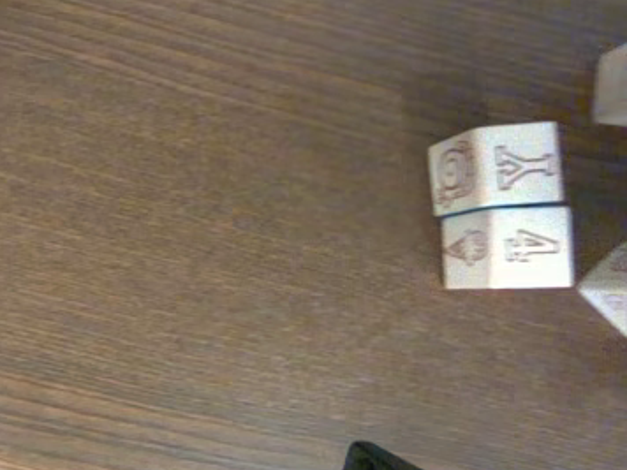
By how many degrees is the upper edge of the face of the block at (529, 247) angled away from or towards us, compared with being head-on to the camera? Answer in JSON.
{"direction": "away", "degrees": 4}
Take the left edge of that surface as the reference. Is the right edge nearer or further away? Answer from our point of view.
further away
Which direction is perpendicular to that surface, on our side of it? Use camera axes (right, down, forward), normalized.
x=0.32, y=-0.09, z=-0.94
